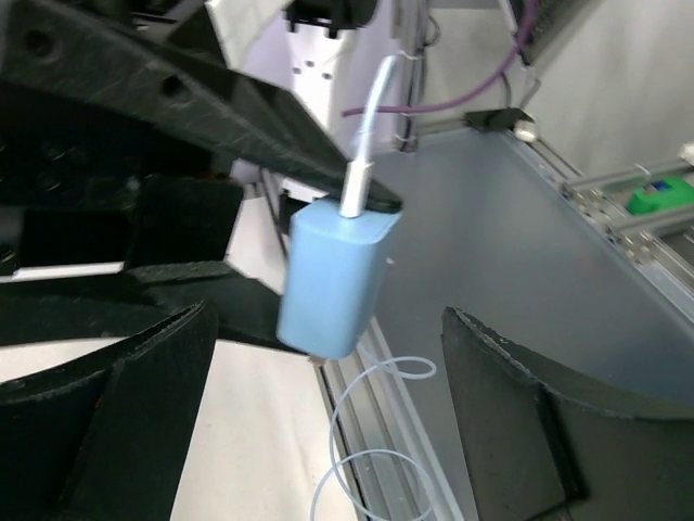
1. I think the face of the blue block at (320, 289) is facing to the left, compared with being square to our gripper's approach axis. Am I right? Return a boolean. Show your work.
Normal (right, down, forward): x=-0.38, y=0.33, z=-0.86
Fingers: x=0.01, y=-0.77, z=0.64
Result: True
